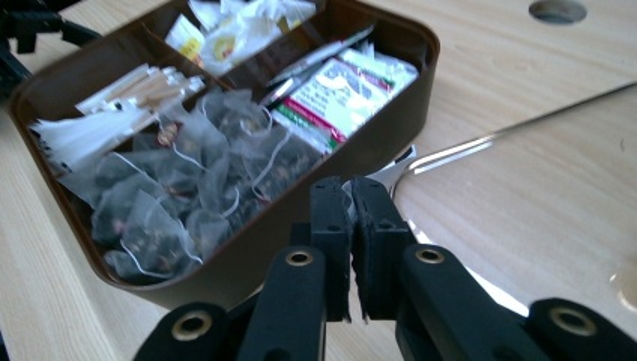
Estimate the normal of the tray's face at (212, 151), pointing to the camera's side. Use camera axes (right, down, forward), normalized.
(-0.12, -0.55, -0.83)
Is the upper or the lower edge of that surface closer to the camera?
lower
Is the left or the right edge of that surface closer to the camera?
right
